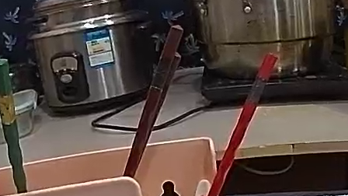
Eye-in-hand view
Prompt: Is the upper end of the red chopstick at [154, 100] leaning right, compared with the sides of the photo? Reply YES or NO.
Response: YES

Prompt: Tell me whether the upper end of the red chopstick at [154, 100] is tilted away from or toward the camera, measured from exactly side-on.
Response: Toward.

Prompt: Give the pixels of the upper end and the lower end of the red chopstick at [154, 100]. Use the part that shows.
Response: [180, 25] and [129, 176]

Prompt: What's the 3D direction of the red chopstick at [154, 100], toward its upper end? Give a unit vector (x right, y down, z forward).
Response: x=0.31, y=-0.92, z=-0.25

